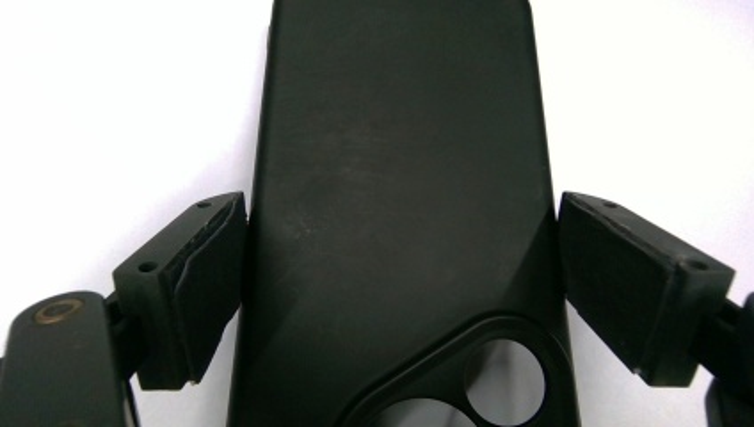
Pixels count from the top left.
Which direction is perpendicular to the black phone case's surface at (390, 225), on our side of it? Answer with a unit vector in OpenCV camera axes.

[0.04, -0.24, -0.97]

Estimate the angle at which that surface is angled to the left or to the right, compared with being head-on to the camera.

Right by 4°

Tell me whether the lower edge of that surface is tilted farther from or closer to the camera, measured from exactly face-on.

Closer

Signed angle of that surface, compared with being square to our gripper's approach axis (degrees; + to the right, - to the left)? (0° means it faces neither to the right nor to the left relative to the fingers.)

3

